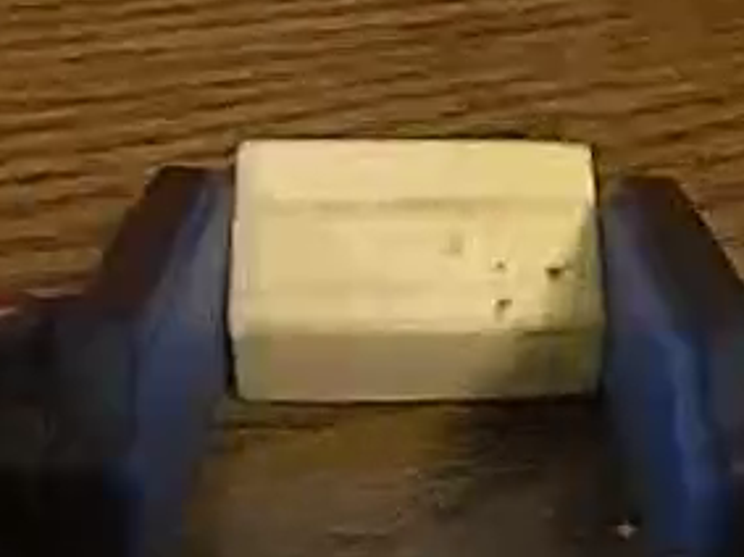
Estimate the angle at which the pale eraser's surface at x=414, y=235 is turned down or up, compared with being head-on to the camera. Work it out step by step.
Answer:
Normal (right, down, forward): x=0.02, y=-0.57, z=-0.82
Result: 36 degrees up
